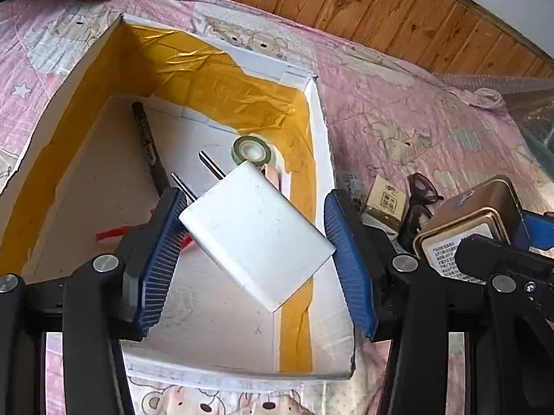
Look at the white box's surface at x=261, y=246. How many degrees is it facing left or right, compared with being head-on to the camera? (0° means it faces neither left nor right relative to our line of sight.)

3 degrees right

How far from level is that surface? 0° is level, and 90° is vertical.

26 degrees

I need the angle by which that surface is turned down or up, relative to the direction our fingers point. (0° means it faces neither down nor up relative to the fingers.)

44 degrees up

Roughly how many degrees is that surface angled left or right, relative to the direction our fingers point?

2 degrees right

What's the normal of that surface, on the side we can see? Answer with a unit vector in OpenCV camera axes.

x=0.10, y=-0.21, z=-0.97

